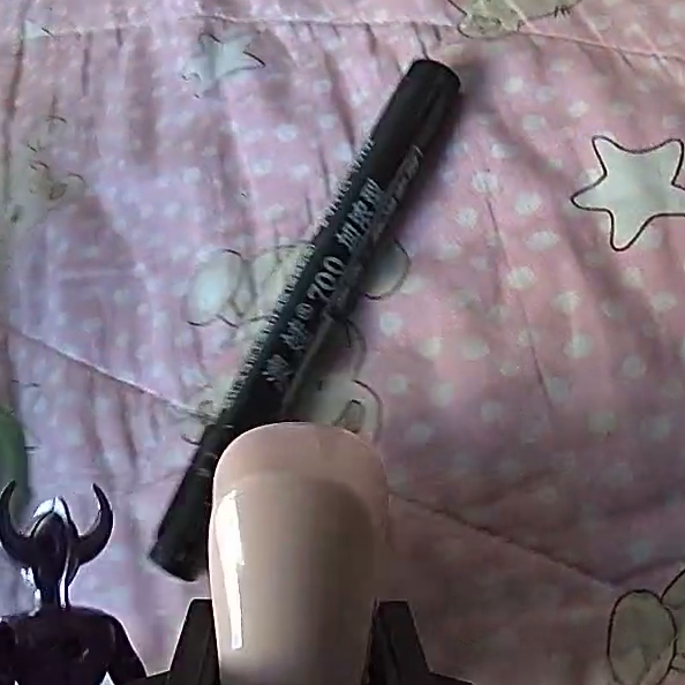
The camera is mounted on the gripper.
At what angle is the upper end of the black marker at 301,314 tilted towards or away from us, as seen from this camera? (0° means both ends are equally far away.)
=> away from us by 7 degrees
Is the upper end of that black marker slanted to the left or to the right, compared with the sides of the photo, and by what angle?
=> to the right by 31 degrees
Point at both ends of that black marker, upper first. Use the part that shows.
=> 449,69 and 157,565
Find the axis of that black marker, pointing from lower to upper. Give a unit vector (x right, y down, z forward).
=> [0.50, -0.86, 0.09]
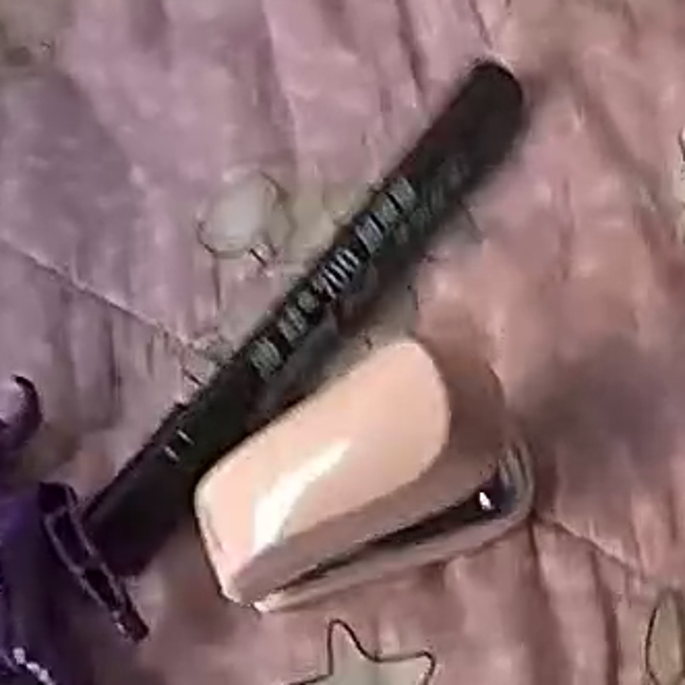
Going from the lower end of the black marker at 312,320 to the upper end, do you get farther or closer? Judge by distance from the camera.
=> farther
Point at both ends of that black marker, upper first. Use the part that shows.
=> 520,81 and 93,551
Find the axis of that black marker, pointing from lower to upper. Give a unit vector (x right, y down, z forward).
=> [0.65, -0.71, 0.28]
